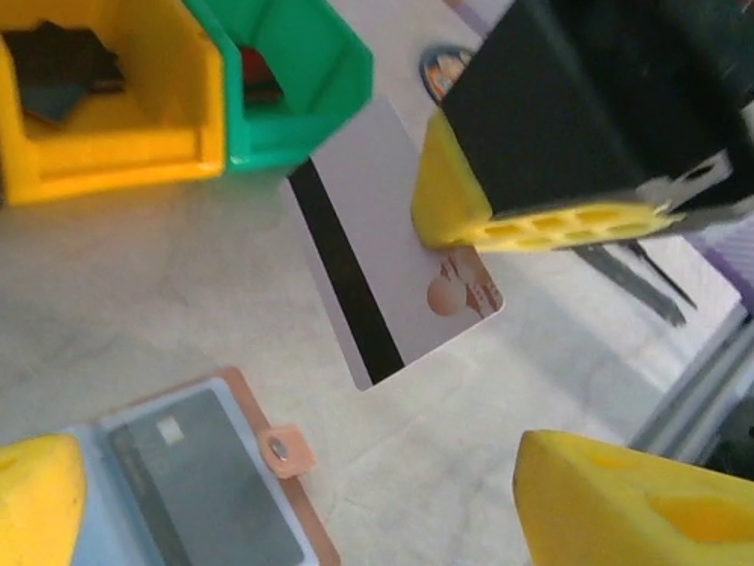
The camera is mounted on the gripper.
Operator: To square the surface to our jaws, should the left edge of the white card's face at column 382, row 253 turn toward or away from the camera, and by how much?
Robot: Turn it 41 deg toward the camera.
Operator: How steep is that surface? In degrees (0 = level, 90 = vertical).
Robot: 68 deg.
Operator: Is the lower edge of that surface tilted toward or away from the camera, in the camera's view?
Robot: Toward the camera.
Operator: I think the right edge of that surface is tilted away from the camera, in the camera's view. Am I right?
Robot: No.
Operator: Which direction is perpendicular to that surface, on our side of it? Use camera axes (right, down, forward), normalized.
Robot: x=-0.55, y=-0.16, z=-0.82
